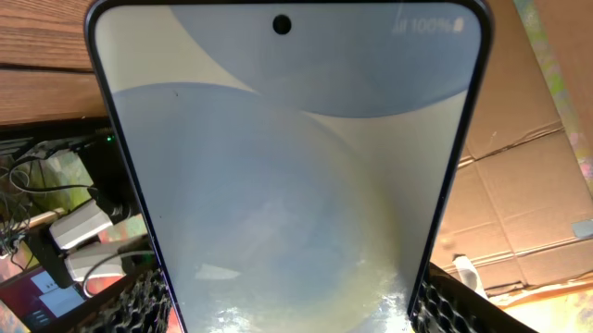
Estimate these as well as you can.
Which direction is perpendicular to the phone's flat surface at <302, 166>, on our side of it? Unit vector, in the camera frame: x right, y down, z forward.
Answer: (-0.03, 0.46, -0.89)
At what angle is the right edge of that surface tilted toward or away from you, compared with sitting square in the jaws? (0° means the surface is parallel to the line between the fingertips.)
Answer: toward by 2°
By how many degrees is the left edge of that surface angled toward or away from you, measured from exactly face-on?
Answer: away by 1°
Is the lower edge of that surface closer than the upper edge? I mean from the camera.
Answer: no
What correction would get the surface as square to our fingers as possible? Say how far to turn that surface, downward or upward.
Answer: turn it up by 2°
